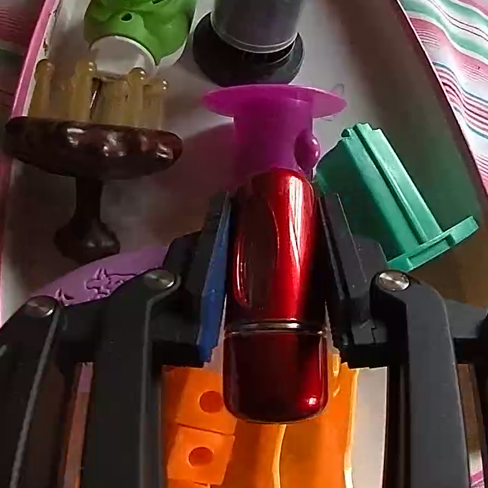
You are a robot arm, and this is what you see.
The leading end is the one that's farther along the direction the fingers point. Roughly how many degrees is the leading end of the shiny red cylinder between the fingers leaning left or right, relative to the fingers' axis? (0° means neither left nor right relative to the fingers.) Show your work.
Ends: upper (272, 169); lower (272, 422)
Axis, lower to upper (right, down, forward): (0.04, -0.94, 0.33)
Fingers: (0.05, -0.59, 0.81)
Result: 0°
